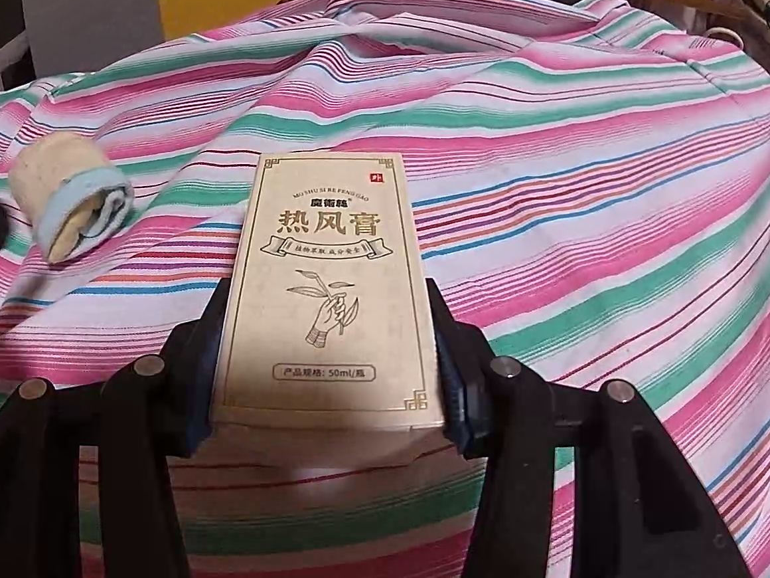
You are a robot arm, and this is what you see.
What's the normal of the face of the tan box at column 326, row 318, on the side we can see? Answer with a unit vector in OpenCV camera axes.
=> [0.11, -0.55, -0.83]
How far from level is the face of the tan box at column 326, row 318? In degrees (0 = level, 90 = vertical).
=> 4°
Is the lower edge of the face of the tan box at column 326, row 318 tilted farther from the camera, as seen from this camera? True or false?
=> False
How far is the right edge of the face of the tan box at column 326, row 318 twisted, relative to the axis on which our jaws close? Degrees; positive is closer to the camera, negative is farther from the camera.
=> 0
